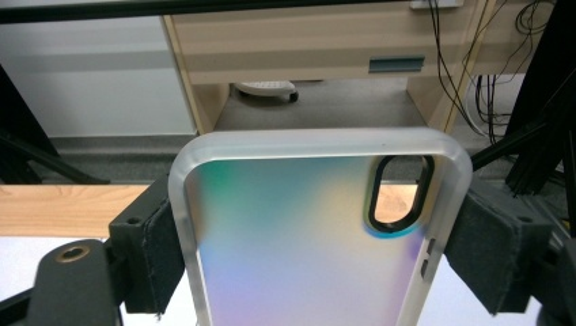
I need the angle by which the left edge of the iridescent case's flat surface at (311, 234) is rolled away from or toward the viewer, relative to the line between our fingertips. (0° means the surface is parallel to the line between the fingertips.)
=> toward the viewer by 4°
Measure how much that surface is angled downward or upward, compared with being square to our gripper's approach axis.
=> downward by 11°
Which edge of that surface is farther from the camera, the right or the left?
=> the right edge
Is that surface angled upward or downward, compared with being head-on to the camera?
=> downward
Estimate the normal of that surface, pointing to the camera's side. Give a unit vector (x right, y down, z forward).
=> [0.07, 0.47, -0.88]
